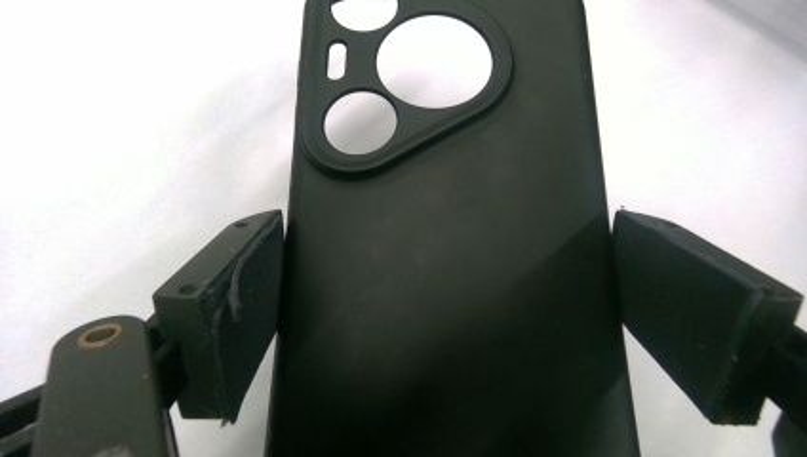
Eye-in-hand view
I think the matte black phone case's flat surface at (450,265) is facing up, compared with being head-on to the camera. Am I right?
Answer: Yes.
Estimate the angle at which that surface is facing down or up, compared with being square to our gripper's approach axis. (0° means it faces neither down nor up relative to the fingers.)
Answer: Up by 31°.
